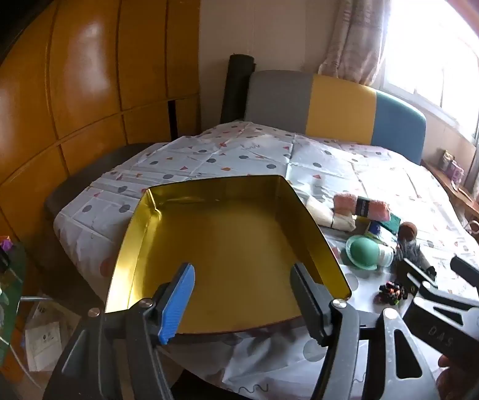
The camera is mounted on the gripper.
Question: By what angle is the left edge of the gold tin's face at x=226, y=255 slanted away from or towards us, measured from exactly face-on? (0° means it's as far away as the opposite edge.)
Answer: 4° away

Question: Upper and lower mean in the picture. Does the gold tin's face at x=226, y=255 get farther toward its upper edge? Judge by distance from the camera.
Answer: yep

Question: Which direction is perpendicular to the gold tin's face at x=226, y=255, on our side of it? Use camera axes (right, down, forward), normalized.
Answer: [0.00, -0.81, -0.58]

